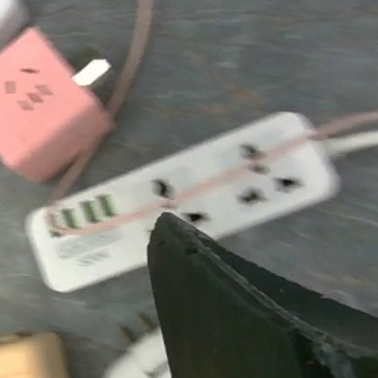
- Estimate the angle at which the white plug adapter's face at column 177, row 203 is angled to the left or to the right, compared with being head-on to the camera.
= left by 2°
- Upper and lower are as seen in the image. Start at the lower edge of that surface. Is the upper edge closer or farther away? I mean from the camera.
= farther away
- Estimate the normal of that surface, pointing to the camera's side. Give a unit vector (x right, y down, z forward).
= (-0.02, -0.17, -0.98)
